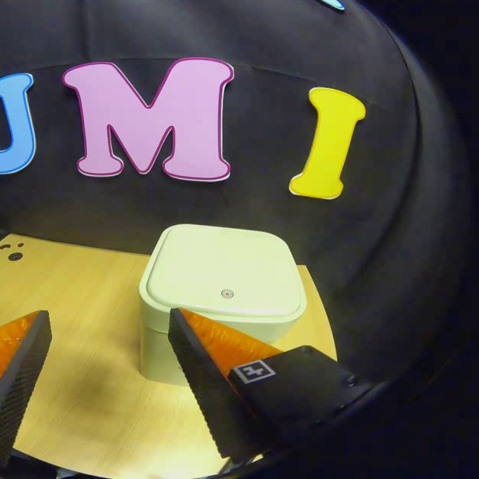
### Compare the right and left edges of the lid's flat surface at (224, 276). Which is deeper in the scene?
the right edge

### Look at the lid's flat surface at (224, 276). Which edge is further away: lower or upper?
the upper edge

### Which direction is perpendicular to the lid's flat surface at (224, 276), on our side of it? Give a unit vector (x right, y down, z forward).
(0.17, -0.84, -0.52)

